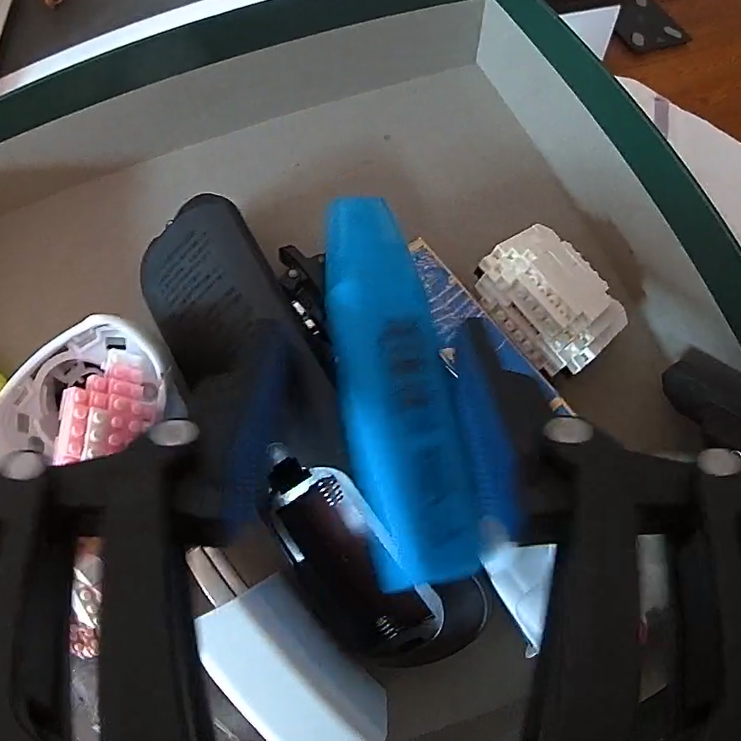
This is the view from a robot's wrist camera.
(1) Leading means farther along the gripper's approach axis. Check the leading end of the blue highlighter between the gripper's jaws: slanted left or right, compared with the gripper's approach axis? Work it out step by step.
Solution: Ends: upper (x=349, y=197); lower (x=442, y=583)
Axis, lower to upper (right, down, forward): [-0.19, -0.89, 0.40]
Fingers: [-0.02, -0.56, 0.83]
Result: left
